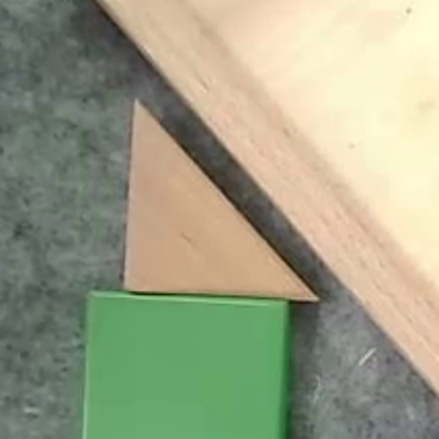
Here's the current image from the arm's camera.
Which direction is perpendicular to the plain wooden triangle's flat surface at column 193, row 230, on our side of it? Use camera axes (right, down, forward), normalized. x=-0.12, y=-0.14, z=-0.98
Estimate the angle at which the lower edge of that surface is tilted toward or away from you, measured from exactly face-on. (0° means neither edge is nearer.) 8° toward
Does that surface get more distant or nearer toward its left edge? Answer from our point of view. More distant
